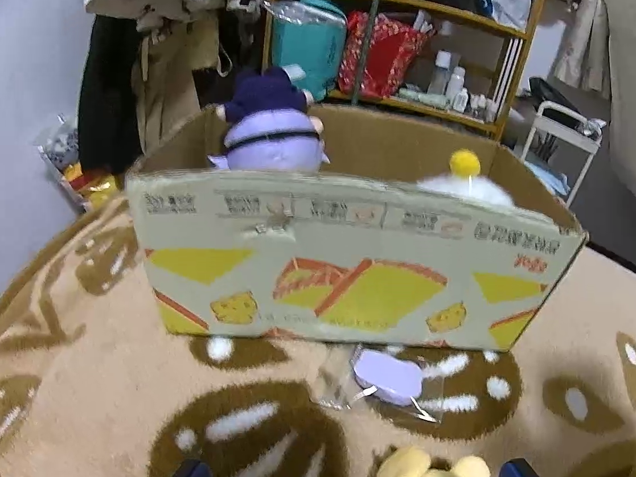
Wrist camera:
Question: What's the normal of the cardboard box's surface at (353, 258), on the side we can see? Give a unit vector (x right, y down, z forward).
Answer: [0.00, 0.58, -0.81]

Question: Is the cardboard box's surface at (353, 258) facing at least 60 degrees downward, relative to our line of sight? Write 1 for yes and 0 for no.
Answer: 0

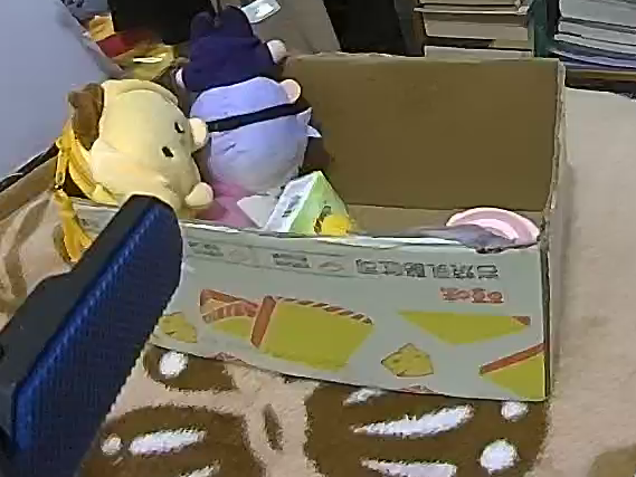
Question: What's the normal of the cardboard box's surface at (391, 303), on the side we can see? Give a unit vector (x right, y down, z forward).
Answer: [-0.31, 0.70, -0.64]

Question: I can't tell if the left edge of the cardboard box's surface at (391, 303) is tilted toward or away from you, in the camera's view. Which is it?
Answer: away

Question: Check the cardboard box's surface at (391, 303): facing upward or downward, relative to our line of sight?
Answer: down

